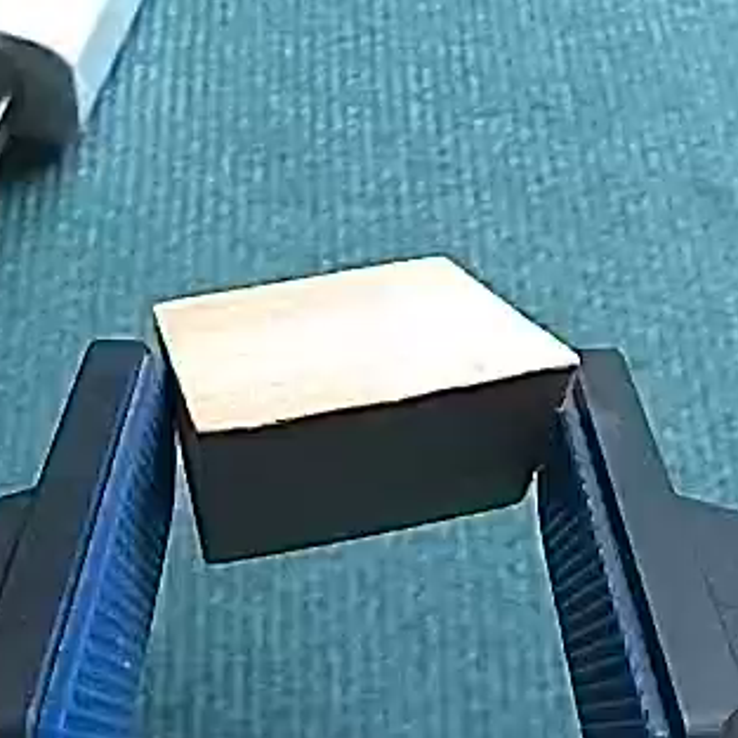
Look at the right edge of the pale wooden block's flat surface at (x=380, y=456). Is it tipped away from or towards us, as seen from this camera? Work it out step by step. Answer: Normal (right, down, forward): [0.22, 0.66, -0.72]
Result: away from us
